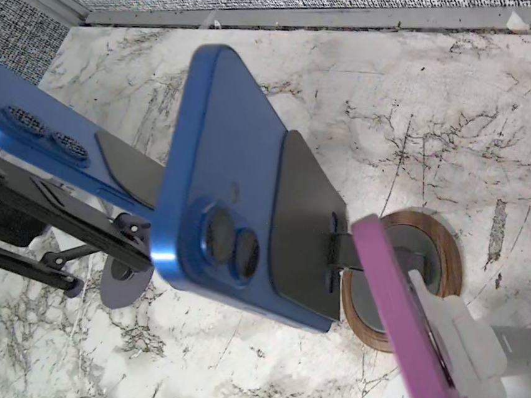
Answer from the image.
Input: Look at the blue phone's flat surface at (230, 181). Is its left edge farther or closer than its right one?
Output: closer
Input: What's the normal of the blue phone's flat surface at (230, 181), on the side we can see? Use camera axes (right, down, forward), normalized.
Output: [0.90, -0.06, -0.43]
